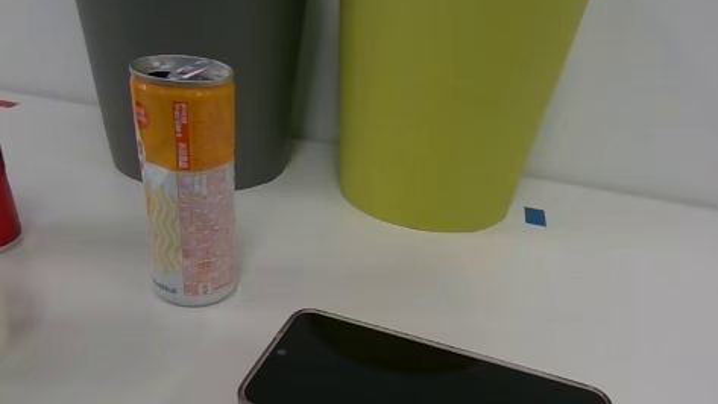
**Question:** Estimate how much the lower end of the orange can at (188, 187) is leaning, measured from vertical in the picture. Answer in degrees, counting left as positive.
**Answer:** -1

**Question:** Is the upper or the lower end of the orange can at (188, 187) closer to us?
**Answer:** The upper end.

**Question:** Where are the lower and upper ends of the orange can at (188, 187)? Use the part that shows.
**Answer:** (191, 306) and (185, 56)

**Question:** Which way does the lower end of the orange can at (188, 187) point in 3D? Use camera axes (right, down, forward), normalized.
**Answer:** [-0.14, 0.91, 0.38]

